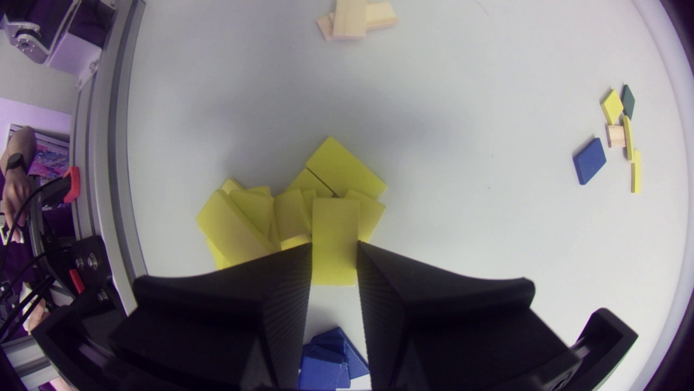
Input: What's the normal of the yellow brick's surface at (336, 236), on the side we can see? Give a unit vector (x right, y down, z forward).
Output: x=0.07, y=0.02, z=-1.00
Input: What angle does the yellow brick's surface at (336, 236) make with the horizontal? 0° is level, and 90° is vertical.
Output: 10 deg
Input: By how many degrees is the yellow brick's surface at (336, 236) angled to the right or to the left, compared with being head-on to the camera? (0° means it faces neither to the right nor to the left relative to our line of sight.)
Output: Right by 2 deg
